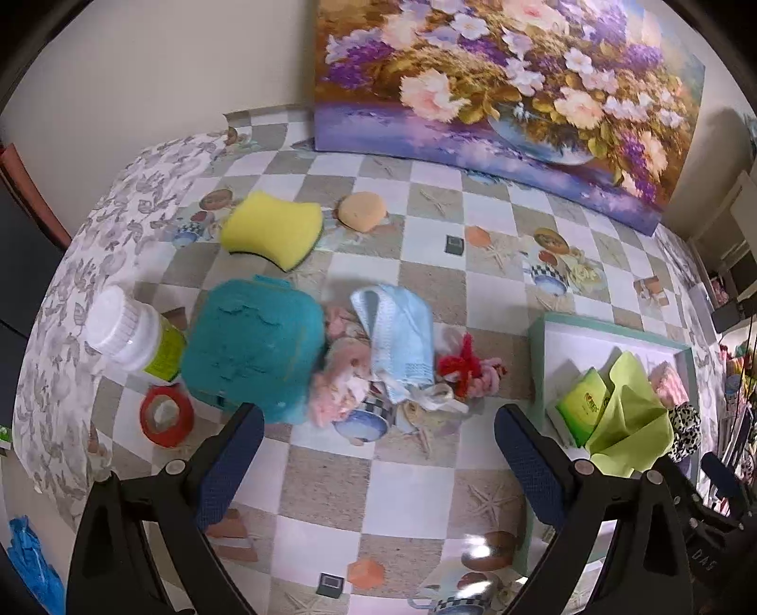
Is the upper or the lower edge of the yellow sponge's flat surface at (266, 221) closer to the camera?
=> lower
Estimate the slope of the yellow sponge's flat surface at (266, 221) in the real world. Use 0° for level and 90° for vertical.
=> 3 degrees
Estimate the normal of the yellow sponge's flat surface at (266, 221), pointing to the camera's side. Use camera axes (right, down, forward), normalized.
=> [0.03, -0.40, -0.91]
